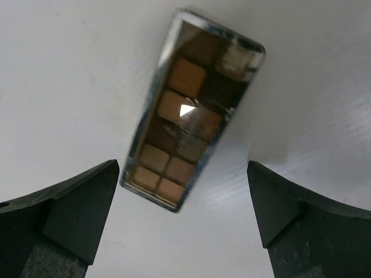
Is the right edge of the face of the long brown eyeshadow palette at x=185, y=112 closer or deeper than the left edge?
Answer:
Closer
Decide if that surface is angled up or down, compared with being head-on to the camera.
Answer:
Down
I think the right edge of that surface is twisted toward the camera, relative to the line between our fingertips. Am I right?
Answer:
Yes
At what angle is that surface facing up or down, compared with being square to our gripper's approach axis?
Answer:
25° up
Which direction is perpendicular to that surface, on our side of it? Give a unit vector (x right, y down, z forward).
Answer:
(-0.24, 0.41, -0.88)
